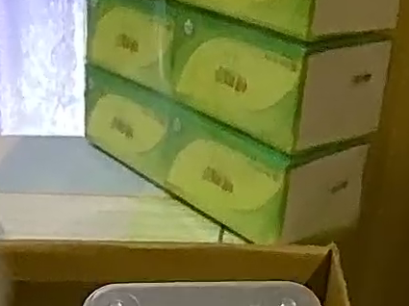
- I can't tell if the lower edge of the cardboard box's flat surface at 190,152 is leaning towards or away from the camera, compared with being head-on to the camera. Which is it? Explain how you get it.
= Normal (right, down, forward): [-0.76, 0.18, -0.62]
Result: away
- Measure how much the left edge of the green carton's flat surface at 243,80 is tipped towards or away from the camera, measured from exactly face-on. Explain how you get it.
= Normal (right, down, forward): [-0.76, 0.21, -0.61]
Result: 48° away
